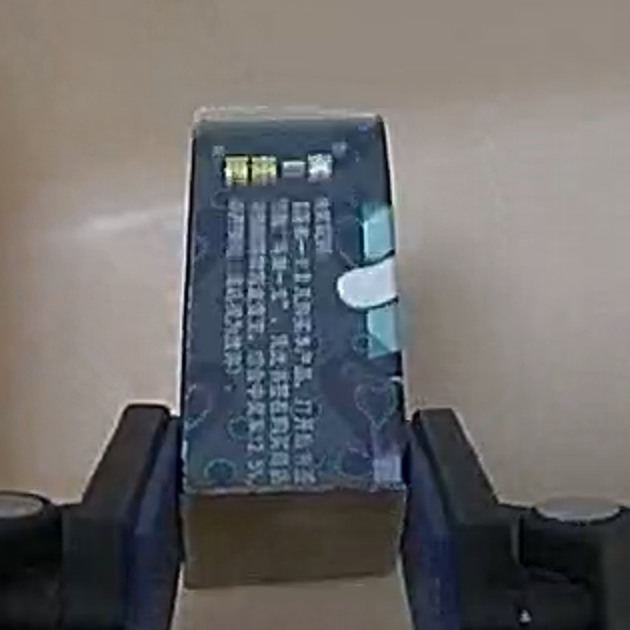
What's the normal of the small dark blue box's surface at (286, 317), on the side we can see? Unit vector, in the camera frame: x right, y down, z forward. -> (-0.01, -0.54, -0.84)
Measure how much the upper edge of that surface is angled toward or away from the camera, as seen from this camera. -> 33 deg away from the camera
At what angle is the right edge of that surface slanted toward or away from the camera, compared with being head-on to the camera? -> 2 deg toward the camera
